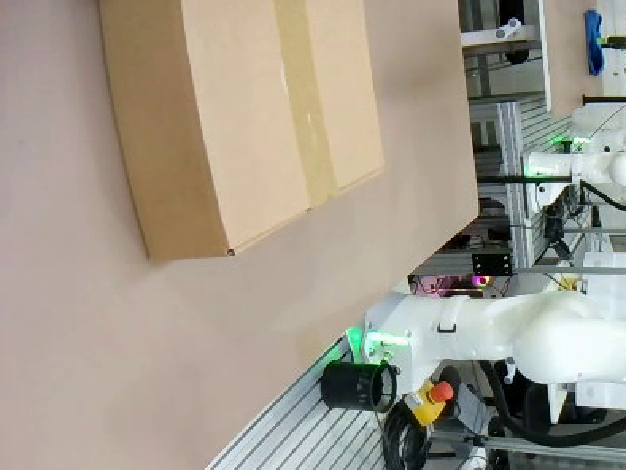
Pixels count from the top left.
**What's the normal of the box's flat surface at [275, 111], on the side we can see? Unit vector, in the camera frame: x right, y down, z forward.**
(0.79, -0.06, -0.61)

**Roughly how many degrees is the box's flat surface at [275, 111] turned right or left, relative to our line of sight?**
50° right

